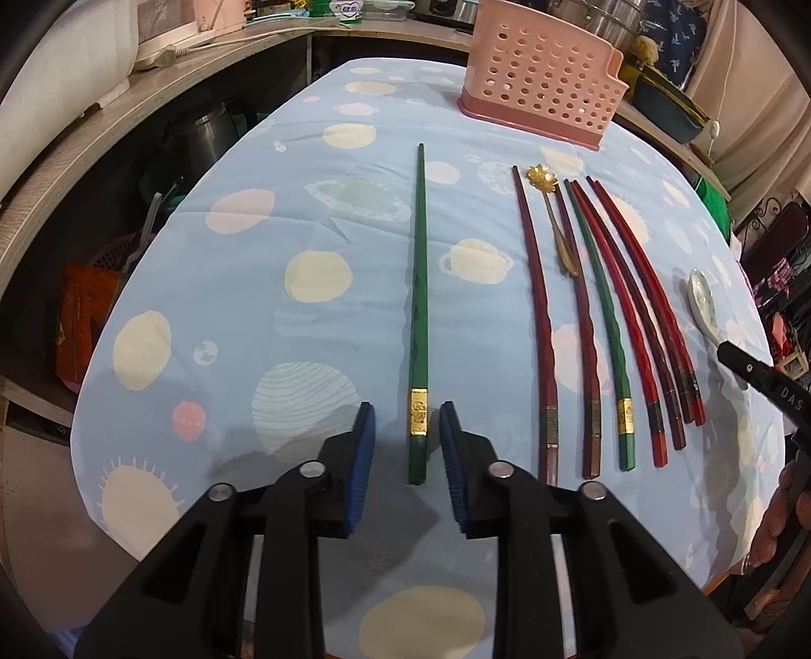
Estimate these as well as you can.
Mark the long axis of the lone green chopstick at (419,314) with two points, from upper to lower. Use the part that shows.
(420,144) and (416,485)

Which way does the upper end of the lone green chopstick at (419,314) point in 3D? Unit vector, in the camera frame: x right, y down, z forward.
[0.03, -0.88, 0.48]

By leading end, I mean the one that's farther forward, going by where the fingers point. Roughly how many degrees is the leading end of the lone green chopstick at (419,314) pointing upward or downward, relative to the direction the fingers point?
46° upward

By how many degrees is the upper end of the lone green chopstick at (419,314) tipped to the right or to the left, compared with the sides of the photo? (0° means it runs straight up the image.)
1° to the right

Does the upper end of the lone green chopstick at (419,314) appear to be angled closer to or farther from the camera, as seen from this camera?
farther from the camera

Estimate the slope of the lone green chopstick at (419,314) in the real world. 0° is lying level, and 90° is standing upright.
1°

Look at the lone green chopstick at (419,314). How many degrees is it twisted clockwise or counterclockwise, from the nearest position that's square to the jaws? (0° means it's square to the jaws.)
3° clockwise

